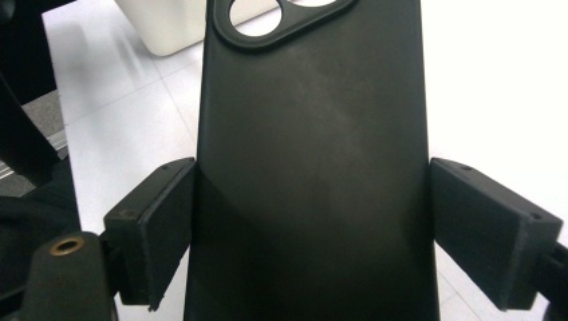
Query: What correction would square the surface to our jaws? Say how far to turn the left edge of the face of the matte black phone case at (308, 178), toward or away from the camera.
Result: Turn it toward the camera by 1°
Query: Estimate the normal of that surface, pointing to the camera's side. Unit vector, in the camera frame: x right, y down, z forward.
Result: [-0.01, -0.11, -0.99]
